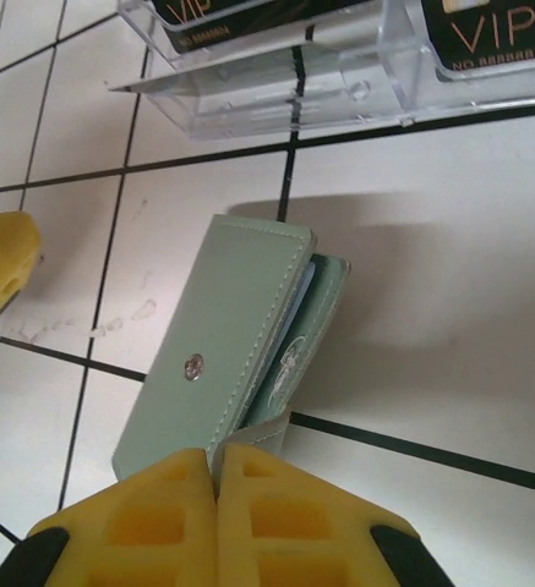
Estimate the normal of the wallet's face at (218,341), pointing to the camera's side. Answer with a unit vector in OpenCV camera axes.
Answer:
x=-0.67, y=-0.33, z=-0.66
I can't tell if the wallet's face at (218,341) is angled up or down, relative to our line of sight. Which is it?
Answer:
Up.
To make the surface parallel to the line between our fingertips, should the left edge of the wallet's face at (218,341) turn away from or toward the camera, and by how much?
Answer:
Turn it toward the camera by 47 degrees.
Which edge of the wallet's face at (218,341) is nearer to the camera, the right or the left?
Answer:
The right edge.
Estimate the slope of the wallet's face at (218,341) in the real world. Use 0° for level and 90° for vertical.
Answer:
15 degrees.
